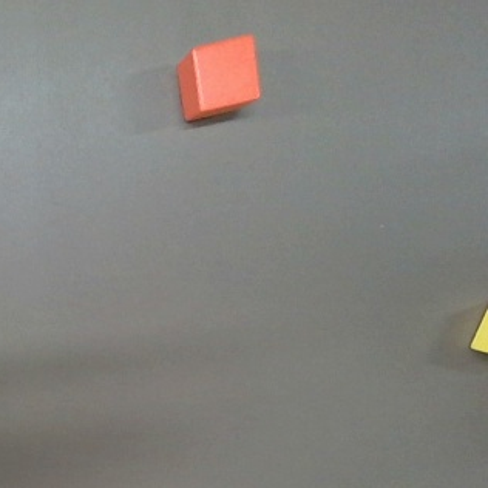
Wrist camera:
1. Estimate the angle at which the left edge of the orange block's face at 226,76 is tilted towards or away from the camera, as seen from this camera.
17° towards
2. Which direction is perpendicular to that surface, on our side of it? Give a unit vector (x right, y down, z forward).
[0.32, 0.06, -0.95]
